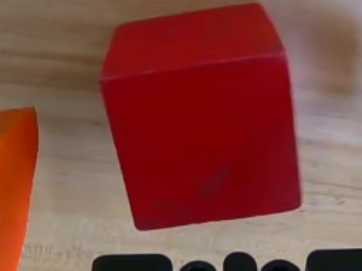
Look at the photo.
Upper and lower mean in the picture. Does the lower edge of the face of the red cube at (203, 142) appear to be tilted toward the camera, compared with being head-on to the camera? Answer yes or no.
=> no
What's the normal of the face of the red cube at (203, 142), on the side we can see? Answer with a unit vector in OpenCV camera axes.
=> x=0.01, y=0.45, z=-0.89
